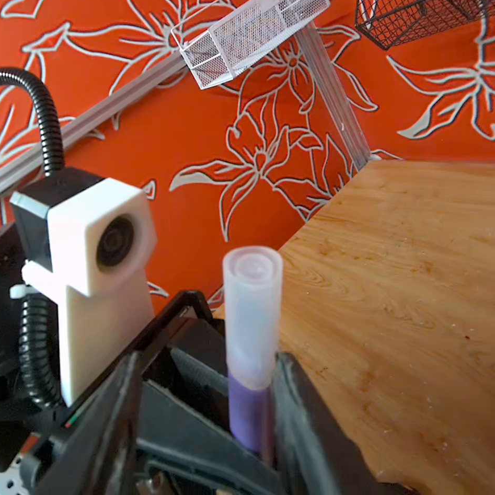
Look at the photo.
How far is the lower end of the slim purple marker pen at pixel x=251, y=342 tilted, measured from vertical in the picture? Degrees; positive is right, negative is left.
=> -1
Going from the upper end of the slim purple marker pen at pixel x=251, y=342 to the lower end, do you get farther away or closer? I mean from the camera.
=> farther away
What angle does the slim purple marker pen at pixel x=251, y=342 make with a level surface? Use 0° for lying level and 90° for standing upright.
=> 60 deg
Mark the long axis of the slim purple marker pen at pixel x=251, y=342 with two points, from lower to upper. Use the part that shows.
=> x=249, y=460 and x=253, y=246
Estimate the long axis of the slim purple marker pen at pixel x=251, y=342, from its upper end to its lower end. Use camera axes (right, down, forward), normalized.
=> (-0.02, 0.82, 0.57)
